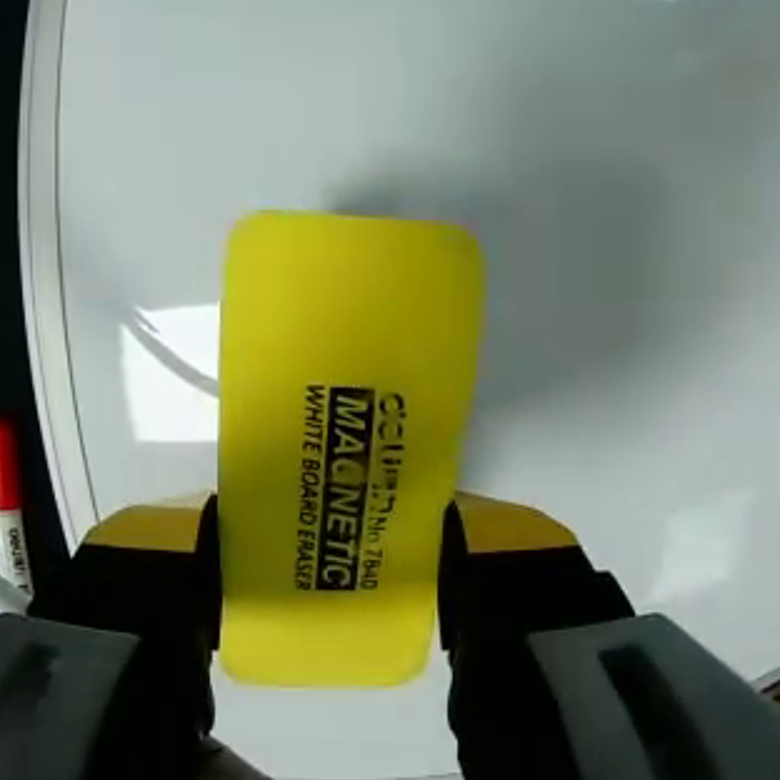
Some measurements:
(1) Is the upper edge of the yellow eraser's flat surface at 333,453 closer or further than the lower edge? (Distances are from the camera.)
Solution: Closer
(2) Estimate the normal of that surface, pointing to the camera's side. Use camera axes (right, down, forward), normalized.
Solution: (0.15, 0.21, -0.97)
